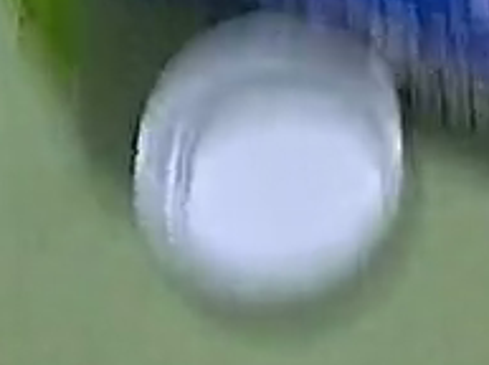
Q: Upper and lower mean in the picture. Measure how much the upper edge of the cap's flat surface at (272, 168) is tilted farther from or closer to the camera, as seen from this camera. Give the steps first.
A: Normal (right, down, forward): x=-0.17, y=-0.06, z=-0.98
Result: farther from the camera by 4 degrees
